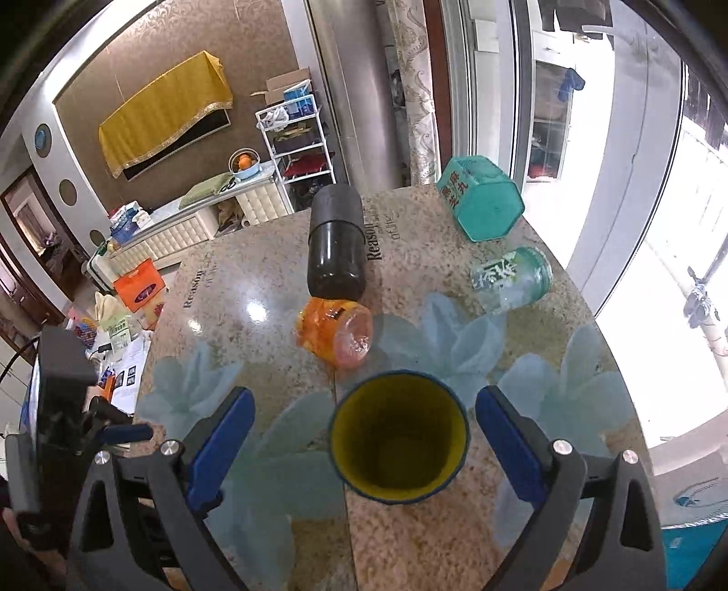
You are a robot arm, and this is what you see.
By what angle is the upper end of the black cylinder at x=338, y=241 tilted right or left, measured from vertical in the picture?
1° right

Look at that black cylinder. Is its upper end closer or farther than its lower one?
Farther

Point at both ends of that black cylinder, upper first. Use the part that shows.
x=339, y=183 and x=337, y=300

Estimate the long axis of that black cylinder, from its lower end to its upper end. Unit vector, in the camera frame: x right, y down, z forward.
(-0.05, -0.85, 0.53)

